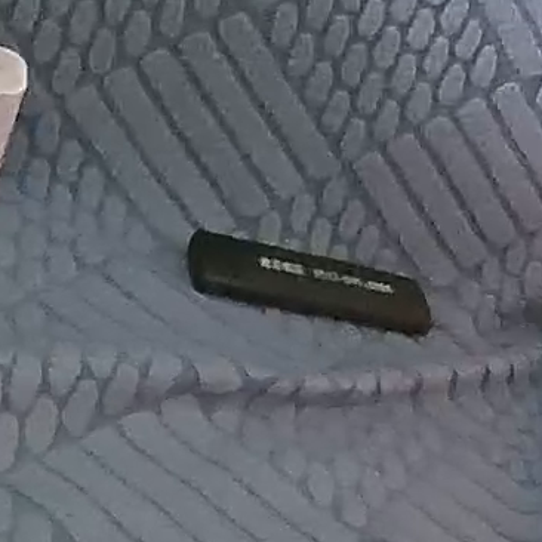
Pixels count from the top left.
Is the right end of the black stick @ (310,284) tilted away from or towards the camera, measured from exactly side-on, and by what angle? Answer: away by 30 degrees
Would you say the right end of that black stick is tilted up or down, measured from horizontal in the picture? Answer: down
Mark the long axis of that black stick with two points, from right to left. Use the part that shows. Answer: (435,312) and (184,259)
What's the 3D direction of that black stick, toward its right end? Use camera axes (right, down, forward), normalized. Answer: x=0.87, y=0.17, z=0.46
